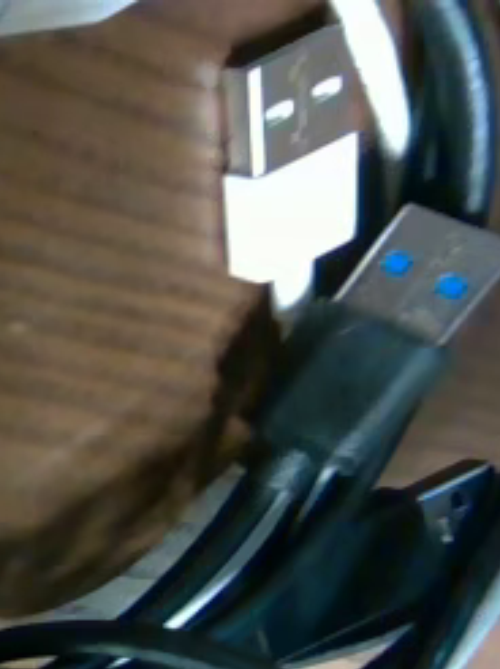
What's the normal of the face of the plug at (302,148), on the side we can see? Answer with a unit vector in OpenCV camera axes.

x=0.71, y=0.24, z=-0.67

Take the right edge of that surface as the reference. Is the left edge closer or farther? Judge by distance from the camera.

closer

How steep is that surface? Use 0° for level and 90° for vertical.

8°

